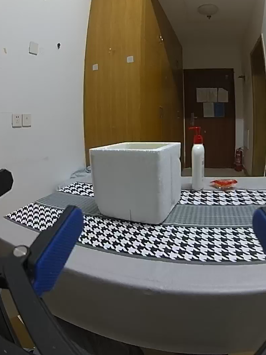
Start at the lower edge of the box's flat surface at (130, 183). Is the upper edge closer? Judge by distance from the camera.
Yes
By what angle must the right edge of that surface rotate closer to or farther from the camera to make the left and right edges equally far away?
Turn it 28° farther from the camera
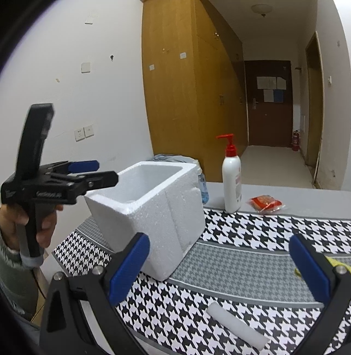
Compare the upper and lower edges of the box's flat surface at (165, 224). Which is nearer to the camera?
The upper edge
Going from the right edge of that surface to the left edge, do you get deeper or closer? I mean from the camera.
Closer
